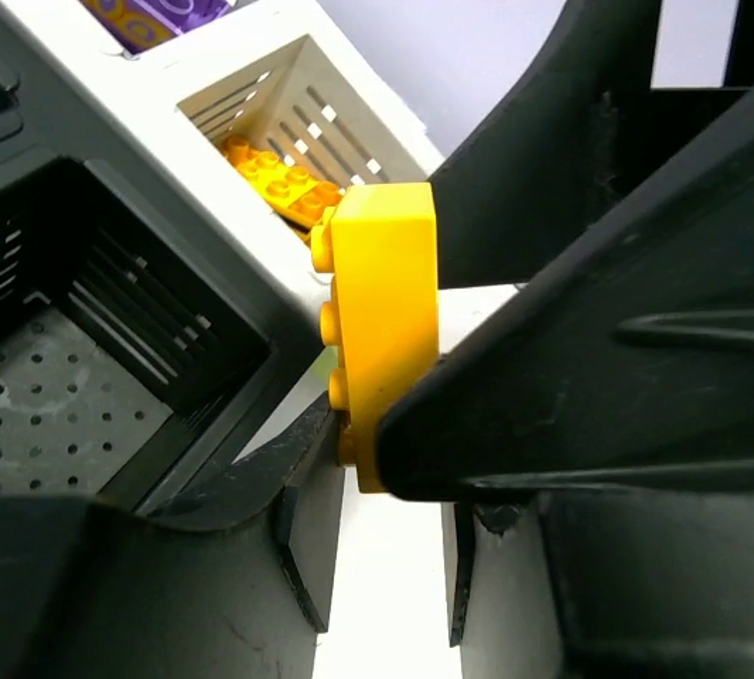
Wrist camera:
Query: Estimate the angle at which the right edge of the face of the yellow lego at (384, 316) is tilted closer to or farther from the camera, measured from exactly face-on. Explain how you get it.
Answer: Normal (right, down, forward): x=-0.07, y=0.43, z=-0.90
Result: 3° closer
